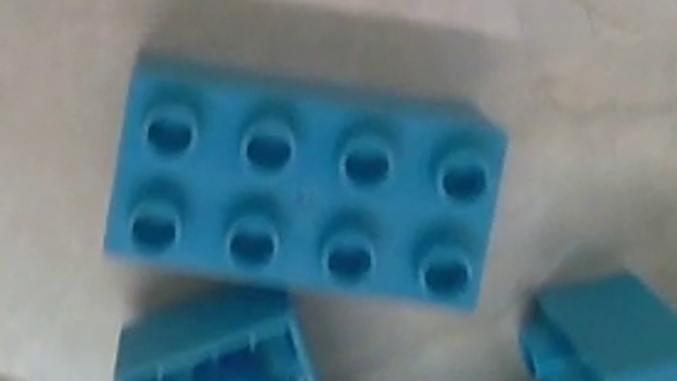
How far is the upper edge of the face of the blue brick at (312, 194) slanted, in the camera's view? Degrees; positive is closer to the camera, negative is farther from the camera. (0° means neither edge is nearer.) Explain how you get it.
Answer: Normal (right, down, forward): [0.15, 0.31, -0.94]
Result: 18
